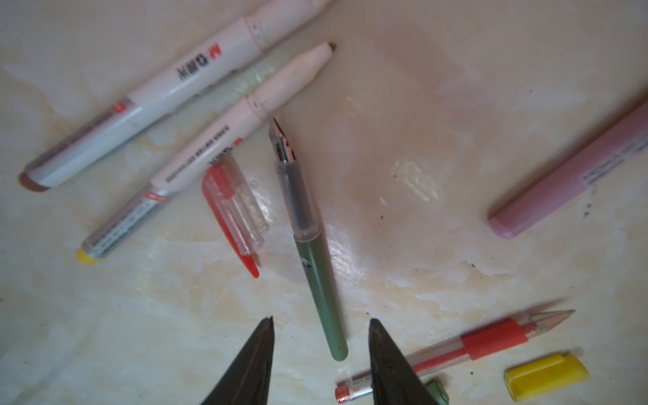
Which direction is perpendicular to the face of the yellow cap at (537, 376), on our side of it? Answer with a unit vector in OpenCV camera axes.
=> [-0.43, -0.35, -0.83]
